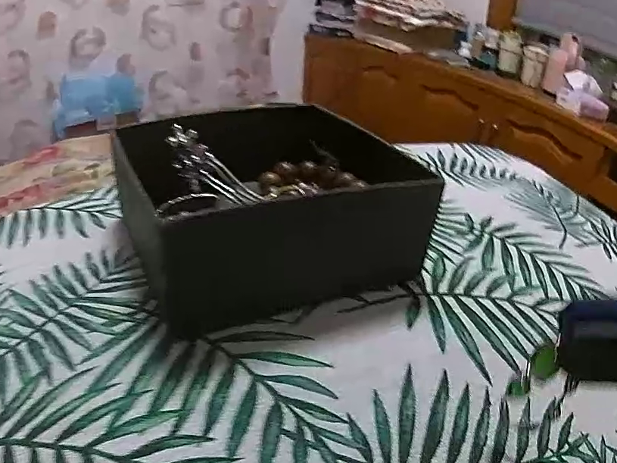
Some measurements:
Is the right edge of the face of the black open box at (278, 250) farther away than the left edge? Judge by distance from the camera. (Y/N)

Y

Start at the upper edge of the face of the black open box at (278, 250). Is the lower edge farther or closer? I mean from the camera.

farther

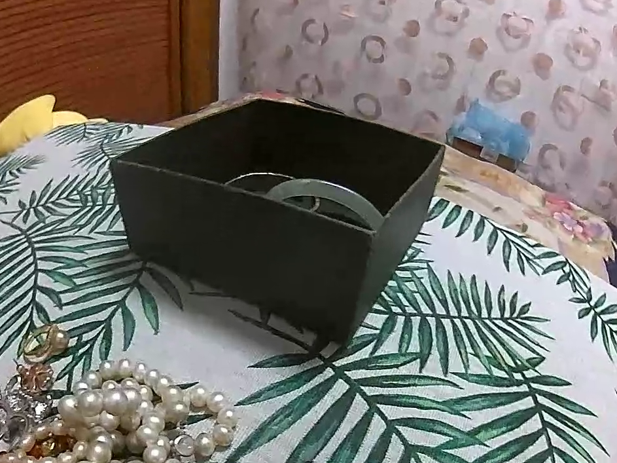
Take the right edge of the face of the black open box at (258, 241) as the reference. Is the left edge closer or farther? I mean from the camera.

farther

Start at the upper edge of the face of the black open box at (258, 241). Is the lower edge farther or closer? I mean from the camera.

farther

